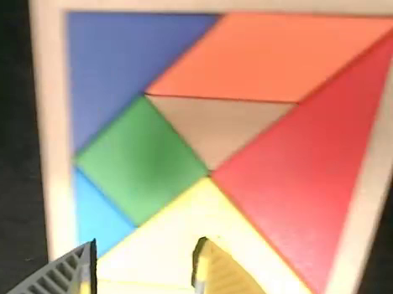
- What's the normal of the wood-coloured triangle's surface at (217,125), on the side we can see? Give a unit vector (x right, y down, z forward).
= [0.06, 0.28, -0.96]
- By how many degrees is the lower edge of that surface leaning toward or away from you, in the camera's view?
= away by 13 deg
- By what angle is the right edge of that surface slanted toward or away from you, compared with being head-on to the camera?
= away by 7 deg
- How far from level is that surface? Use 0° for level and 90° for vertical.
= 0 deg
